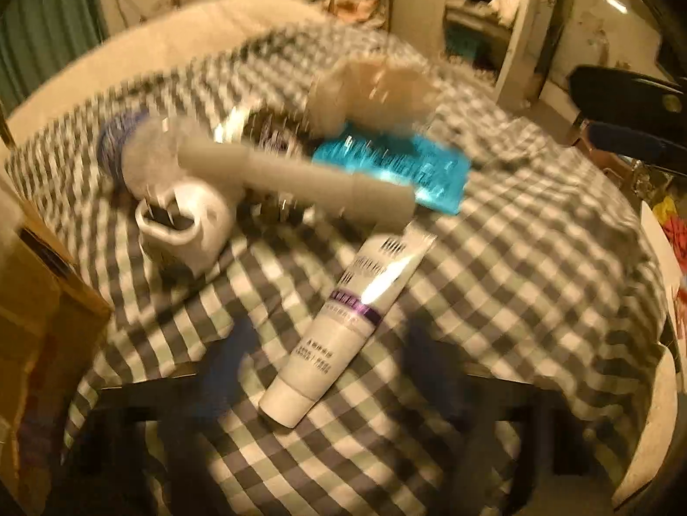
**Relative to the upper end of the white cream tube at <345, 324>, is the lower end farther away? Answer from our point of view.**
no

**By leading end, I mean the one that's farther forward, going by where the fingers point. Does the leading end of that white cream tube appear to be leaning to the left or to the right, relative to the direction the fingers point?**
right

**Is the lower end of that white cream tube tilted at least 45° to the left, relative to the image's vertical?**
no

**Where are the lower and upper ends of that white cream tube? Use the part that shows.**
<273, 422> and <409, 220>

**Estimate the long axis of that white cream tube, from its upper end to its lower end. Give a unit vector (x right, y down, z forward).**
[-0.53, 0.73, -0.43]

